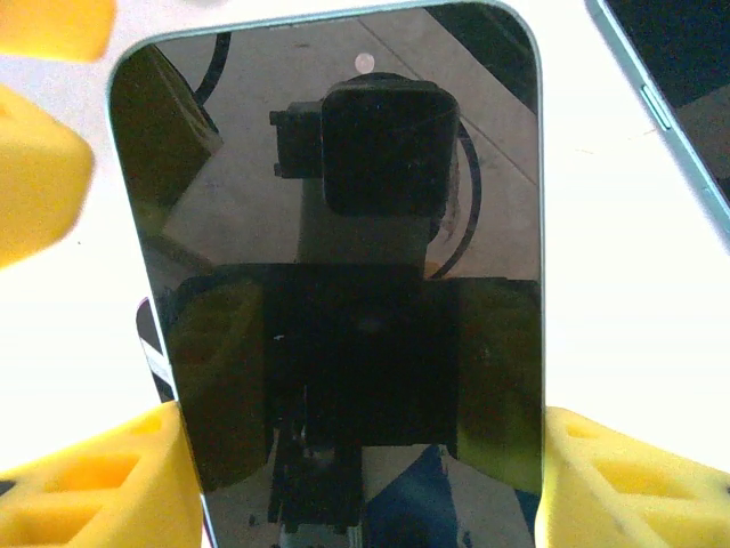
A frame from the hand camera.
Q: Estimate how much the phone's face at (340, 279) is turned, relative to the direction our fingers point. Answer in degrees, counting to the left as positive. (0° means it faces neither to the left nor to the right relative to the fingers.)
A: -1
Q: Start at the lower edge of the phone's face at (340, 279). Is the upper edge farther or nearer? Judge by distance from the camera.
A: nearer
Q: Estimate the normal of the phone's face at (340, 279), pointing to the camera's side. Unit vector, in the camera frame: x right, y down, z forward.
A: (0.01, 0.24, -0.97)
